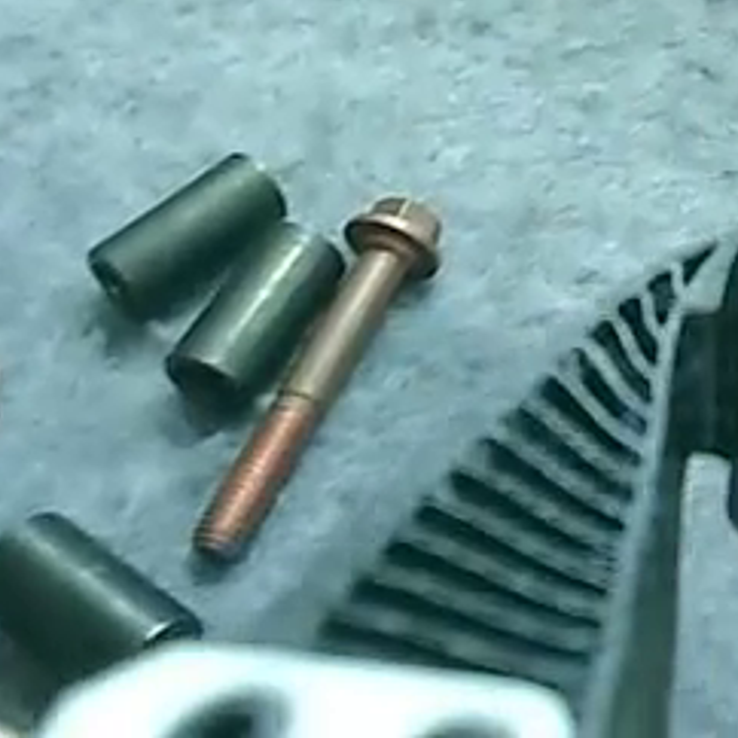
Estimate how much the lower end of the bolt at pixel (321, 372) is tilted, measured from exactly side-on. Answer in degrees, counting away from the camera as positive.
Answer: -23
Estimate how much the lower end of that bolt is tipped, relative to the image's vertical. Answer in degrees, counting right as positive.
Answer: -31
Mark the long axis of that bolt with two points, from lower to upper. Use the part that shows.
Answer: (211, 558) and (421, 203)
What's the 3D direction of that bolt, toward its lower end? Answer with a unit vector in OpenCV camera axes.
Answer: [-0.42, 0.82, -0.39]
